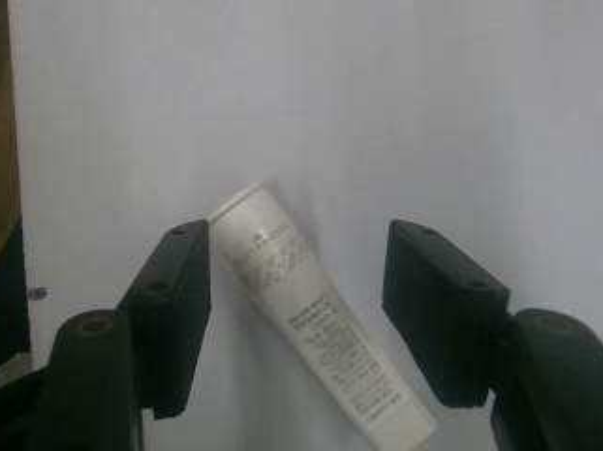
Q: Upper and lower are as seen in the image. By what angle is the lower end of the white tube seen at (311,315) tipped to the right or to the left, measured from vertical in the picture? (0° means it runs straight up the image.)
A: 35 deg to the right
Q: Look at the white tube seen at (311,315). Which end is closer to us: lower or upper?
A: the upper end
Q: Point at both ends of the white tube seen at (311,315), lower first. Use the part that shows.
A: (408,450) and (230,200)
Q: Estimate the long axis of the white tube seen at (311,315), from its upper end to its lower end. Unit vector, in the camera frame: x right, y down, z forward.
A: (0.57, 0.81, 0.12)
